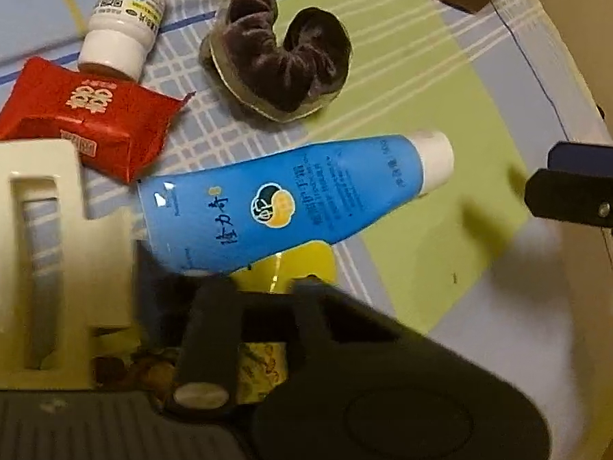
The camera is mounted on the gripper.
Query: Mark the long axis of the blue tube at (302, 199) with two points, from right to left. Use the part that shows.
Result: (451, 150) and (149, 240)
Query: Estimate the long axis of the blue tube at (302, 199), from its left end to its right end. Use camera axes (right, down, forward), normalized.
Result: x=0.90, y=-0.25, z=0.35
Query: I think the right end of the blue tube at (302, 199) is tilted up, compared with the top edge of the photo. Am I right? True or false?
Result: True.
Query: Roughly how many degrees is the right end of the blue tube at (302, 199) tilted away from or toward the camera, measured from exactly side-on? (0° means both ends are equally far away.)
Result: 23 deg away from the camera.
